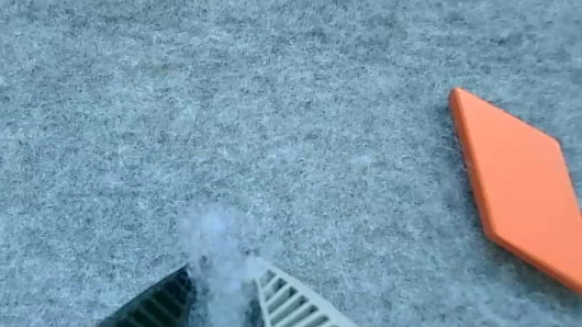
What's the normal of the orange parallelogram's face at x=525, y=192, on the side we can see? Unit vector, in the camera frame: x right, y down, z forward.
(-0.03, -0.26, -0.97)
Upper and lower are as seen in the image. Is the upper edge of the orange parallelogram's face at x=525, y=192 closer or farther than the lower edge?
farther
